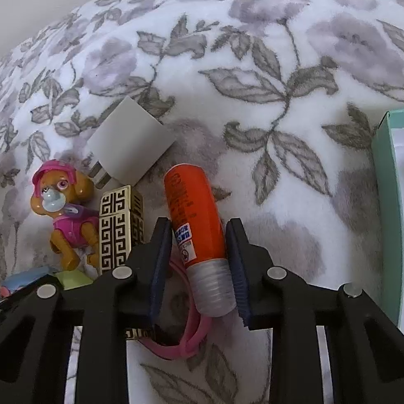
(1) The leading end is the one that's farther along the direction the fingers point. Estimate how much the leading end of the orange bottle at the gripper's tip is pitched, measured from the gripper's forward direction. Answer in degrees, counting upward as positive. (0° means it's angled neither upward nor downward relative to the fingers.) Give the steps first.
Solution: Ends: upper <183, 163>; lower <217, 317>
Axis, lower to upper (right, down, forward): (-0.22, -0.93, 0.31)
Fingers: (-0.02, -0.42, 0.91)
Result: 46
